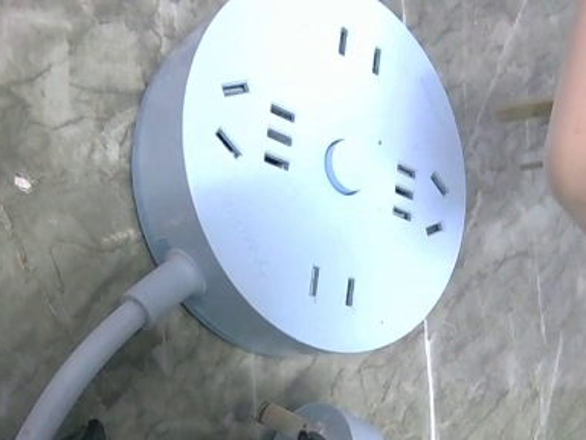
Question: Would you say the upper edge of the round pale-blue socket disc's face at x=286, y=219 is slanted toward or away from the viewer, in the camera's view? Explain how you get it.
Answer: Normal (right, down, forward): (0.61, -0.20, -0.77)
Result: Away from the viewer.

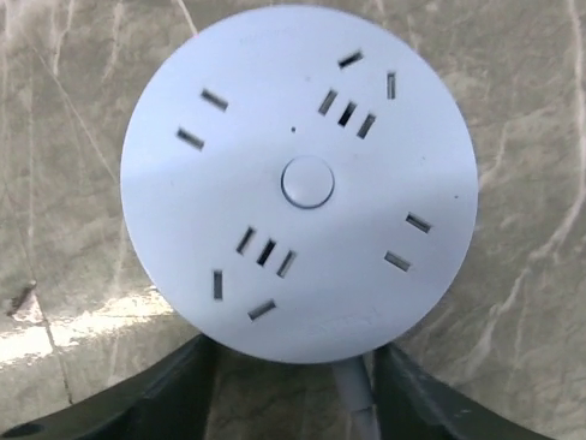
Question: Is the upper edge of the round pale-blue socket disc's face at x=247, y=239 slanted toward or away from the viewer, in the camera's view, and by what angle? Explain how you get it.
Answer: Normal (right, down, forward): (-0.01, -0.07, -1.00)
Result: 2 degrees away from the viewer.

